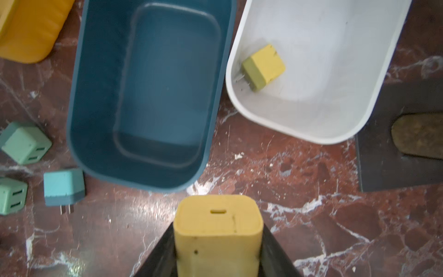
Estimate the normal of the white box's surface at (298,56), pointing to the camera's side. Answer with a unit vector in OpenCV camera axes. x=0.02, y=0.04, z=-1.00
